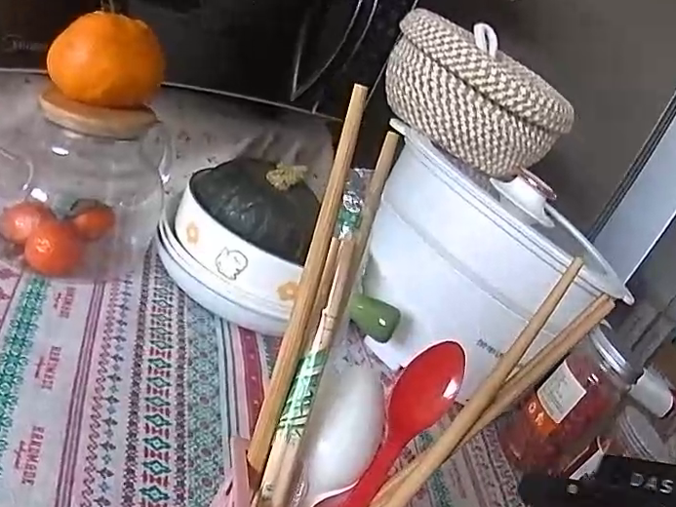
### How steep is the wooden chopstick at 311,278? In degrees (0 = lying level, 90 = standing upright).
73 degrees

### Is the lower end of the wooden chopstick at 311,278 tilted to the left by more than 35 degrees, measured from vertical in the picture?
no

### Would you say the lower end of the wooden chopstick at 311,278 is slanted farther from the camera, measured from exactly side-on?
yes

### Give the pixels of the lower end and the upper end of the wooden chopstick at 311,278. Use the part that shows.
252,472 and 362,85

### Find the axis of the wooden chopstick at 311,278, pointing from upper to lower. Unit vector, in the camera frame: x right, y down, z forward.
(-0.29, 0.94, 0.17)

